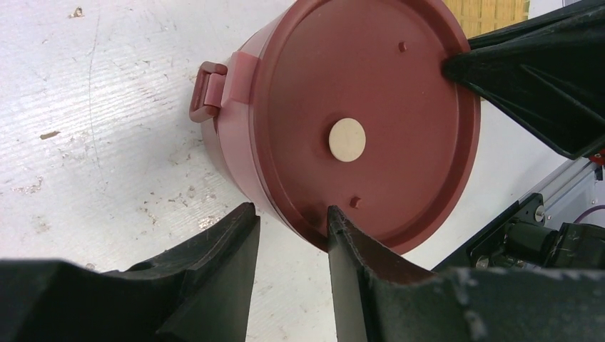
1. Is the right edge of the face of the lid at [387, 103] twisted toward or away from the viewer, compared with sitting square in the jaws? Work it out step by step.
Normal (right, down, forward): (0.46, 0.09, -0.88)
Line between the fingertips: (1.00, 0.01, 0.00)
Result: away from the viewer
